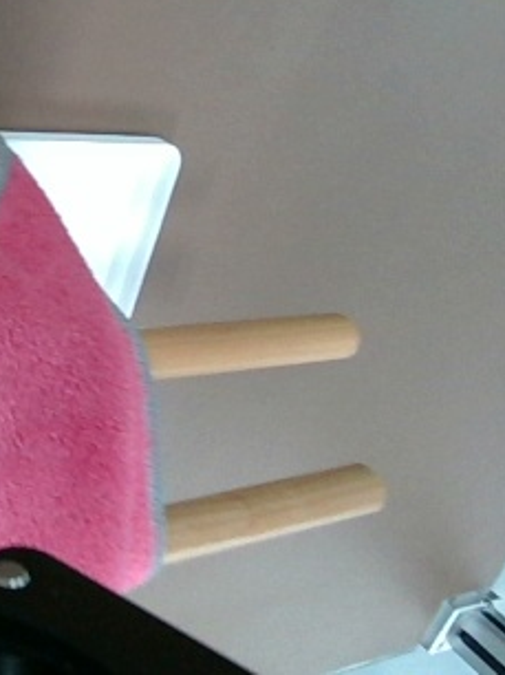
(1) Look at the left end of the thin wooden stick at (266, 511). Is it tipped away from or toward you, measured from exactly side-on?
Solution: Toward.
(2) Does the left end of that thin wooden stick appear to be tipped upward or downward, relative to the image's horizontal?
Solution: Down.
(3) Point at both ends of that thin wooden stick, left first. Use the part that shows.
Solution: (158, 537) and (382, 483)
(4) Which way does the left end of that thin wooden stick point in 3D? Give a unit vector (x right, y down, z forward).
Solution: x=-0.71, y=0.13, z=-0.69
